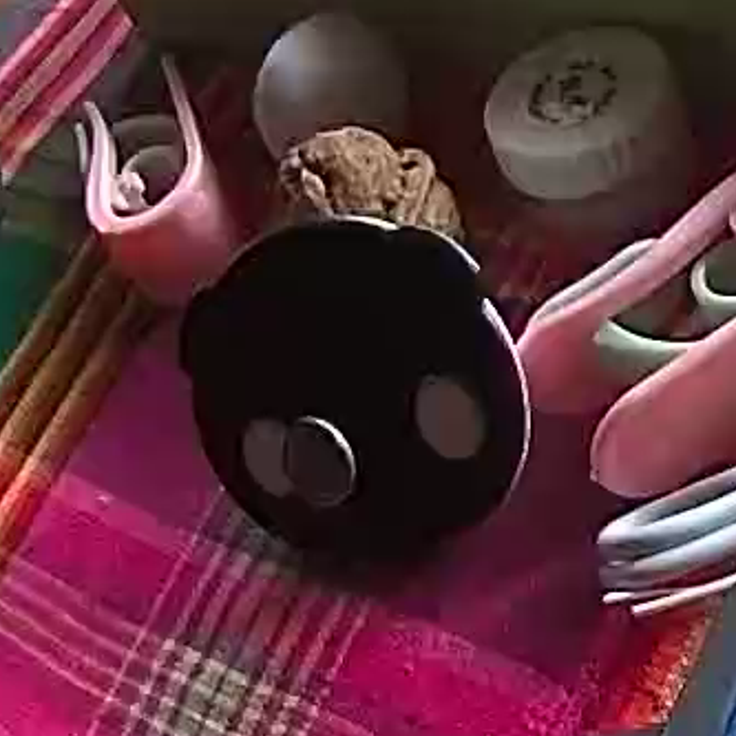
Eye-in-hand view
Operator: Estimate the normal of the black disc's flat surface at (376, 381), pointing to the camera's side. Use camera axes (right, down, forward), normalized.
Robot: x=-0.44, y=0.27, z=-0.86
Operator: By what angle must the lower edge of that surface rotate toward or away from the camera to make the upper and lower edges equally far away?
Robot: Turn it toward the camera by 18 degrees
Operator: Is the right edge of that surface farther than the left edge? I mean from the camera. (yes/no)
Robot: No
